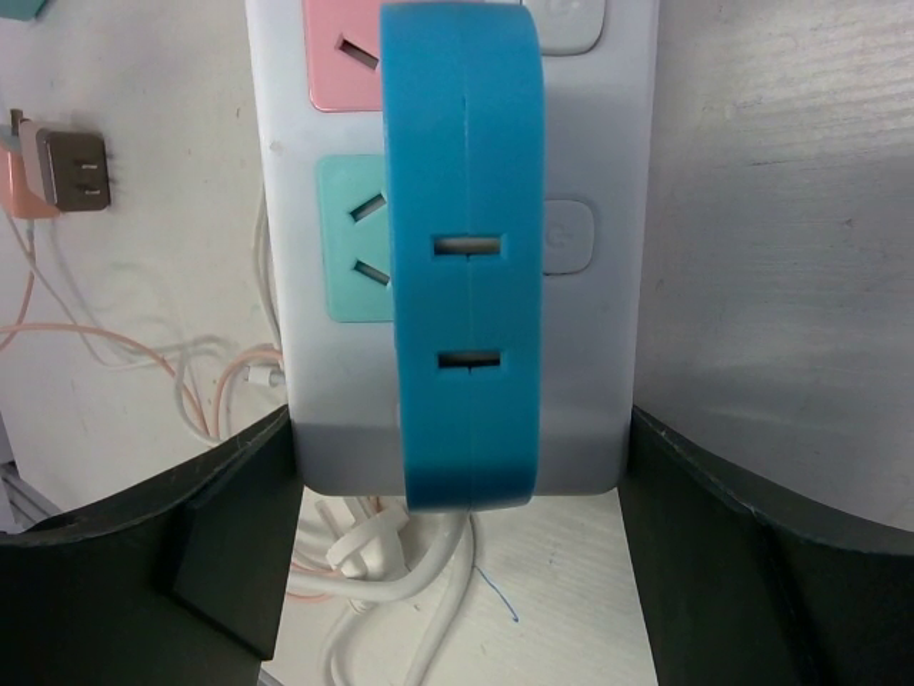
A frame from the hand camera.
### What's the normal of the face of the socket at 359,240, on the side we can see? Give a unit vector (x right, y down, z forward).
(-0.06, 0.22, -0.97)

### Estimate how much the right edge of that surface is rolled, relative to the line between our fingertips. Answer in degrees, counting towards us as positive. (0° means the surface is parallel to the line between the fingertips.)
2

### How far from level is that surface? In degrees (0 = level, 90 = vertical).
35°

